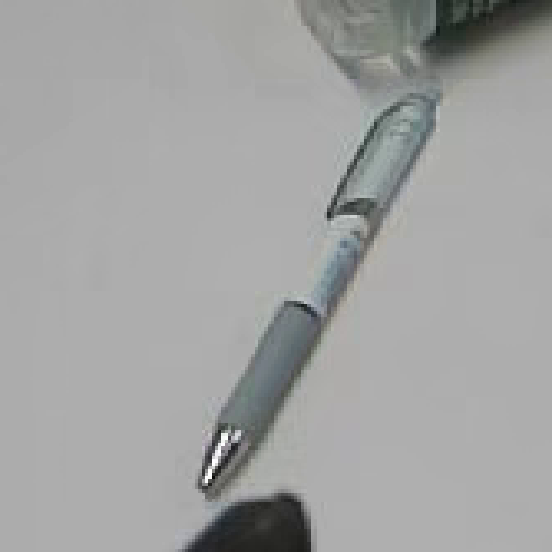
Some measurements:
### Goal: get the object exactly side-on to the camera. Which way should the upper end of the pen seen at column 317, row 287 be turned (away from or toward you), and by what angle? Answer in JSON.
{"turn": "toward", "degrees": 37}

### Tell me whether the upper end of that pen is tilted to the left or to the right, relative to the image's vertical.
Right.

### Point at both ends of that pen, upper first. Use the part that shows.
column 422, row 91 and column 207, row 492

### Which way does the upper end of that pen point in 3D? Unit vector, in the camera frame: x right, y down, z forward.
x=0.39, y=-0.71, z=0.58

